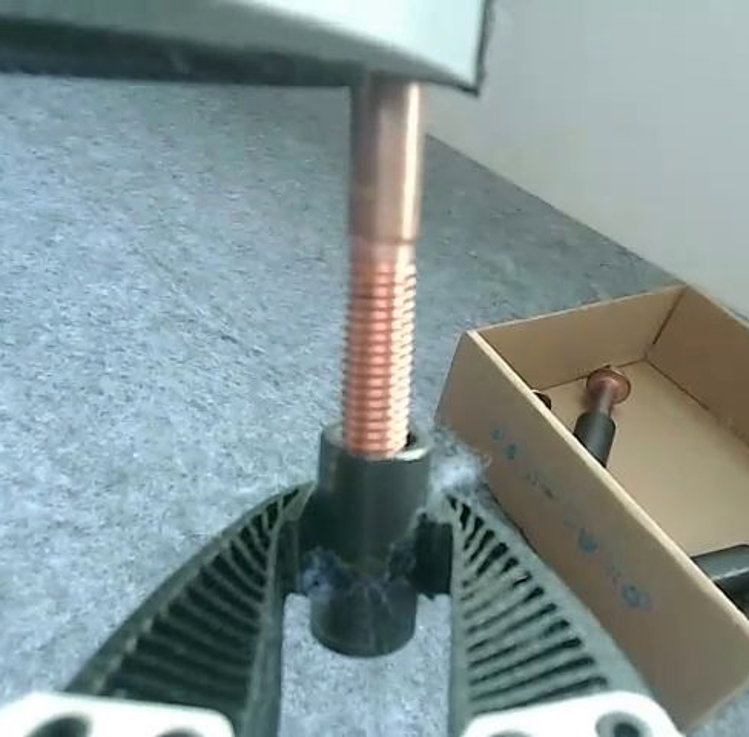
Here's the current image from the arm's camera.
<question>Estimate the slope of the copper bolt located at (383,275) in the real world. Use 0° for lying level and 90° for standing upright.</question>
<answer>63 deg</answer>
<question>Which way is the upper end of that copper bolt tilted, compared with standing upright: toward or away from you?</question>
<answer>Away</answer>
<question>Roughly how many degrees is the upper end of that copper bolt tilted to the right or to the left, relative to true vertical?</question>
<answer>Left by 11 deg</answer>
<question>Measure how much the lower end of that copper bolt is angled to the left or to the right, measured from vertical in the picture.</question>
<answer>Left by 2 deg</answer>
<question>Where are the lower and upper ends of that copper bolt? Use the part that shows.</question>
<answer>(376,456) and (389,79)</answer>
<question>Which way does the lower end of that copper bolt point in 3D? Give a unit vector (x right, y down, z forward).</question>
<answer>[-0.03, 0.97, 0.24]</answer>
